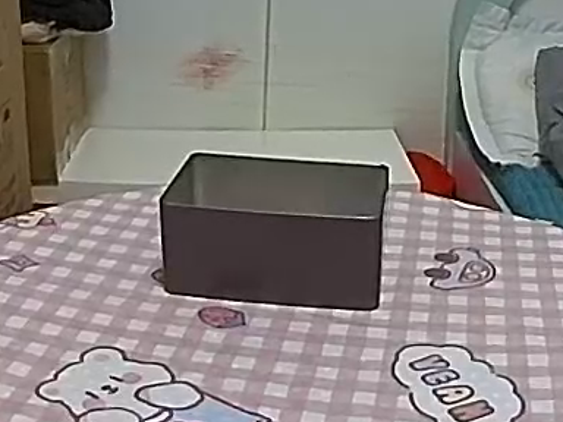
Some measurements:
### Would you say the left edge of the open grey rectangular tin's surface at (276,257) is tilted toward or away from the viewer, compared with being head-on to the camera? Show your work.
Normal (right, down, forward): [-0.15, 0.40, -0.90]
Result: Away from the viewer

